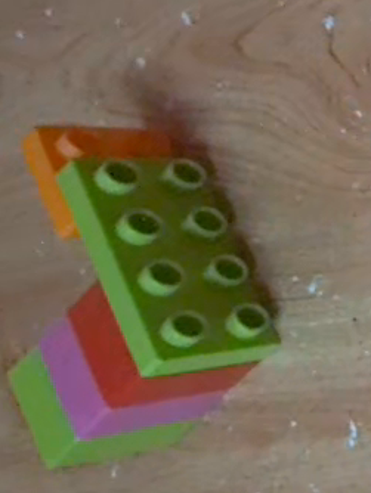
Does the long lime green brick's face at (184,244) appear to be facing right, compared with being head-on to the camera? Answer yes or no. yes
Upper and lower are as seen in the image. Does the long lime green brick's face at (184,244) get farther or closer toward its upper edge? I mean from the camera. farther
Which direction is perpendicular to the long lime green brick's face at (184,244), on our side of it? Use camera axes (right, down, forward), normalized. [0.31, -0.46, -0.83]
